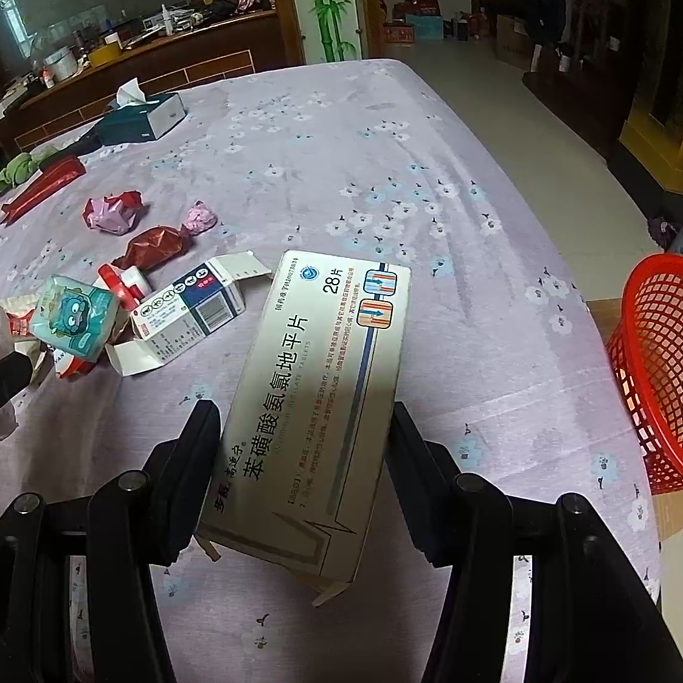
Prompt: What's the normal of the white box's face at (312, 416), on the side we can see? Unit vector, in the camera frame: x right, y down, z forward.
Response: [-0.05, -0.47, -0.88]

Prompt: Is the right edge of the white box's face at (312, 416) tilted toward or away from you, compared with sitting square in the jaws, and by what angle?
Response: 9 degrees toward

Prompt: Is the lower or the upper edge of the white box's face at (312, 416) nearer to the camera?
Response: lower

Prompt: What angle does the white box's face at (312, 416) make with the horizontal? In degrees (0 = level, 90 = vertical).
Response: 4 degrees

